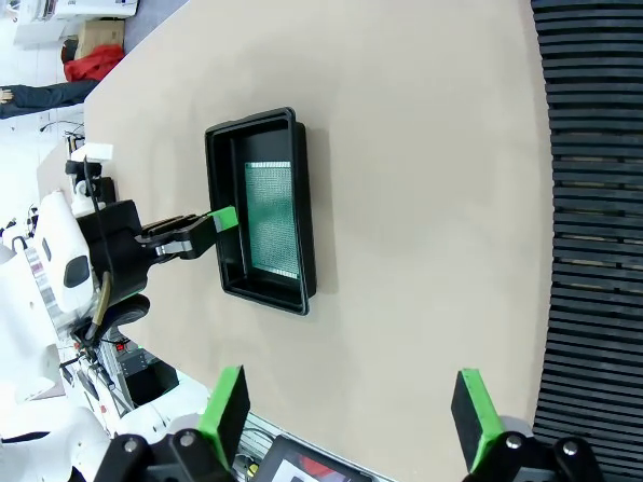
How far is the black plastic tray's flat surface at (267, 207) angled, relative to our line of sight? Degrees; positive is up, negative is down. -12
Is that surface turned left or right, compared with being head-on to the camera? left
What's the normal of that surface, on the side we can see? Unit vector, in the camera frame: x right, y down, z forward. (-0.64, 0.20, -0.74)
